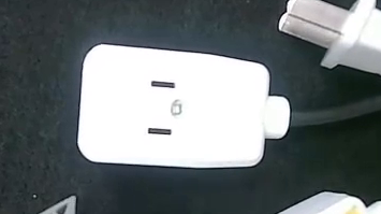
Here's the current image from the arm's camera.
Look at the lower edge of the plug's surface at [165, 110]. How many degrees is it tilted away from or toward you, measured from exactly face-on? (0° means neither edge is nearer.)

Away from me by 2 degrees

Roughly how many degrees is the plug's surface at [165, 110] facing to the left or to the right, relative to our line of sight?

To the right by 16 degrees

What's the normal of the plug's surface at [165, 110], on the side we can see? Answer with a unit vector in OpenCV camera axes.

[0.32, 0.03, -0.95]

